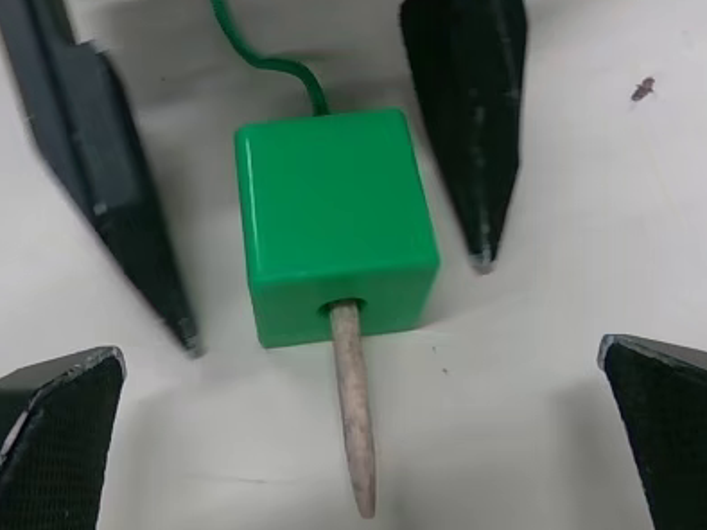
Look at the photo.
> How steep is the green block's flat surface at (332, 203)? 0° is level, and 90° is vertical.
1°
